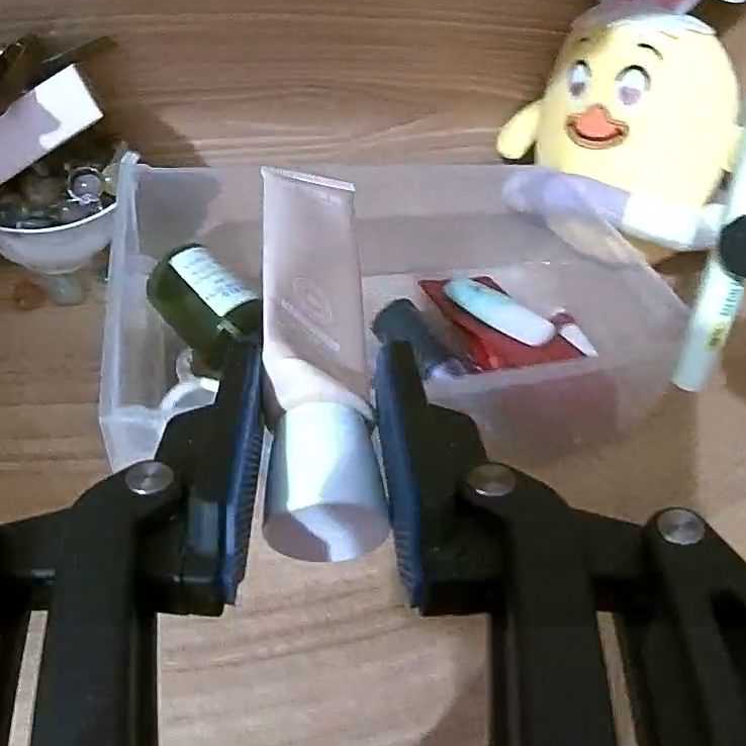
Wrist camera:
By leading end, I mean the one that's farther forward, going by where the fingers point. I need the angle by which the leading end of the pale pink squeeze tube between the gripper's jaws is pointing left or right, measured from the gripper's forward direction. left by 2°
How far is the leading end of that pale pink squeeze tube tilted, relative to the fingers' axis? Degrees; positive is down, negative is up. -14
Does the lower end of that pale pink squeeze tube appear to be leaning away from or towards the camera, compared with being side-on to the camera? towards
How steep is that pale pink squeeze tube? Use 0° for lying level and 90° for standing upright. 4°
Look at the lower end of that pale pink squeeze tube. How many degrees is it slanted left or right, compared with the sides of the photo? right by 3°
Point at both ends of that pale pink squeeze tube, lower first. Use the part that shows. (325, 562) and (306, 165)
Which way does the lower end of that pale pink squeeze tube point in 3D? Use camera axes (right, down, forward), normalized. [0.11, 0.70, -0.71]
